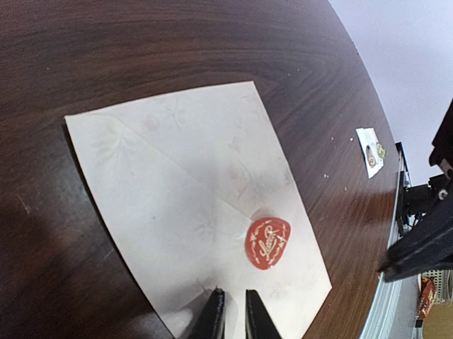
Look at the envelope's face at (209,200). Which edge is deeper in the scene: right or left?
right

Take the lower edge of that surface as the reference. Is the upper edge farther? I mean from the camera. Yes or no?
yes

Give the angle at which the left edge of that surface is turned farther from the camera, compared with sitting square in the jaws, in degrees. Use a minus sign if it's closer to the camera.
-42

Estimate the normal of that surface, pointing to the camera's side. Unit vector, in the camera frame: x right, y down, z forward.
[0.64, -0.23, -0.73]

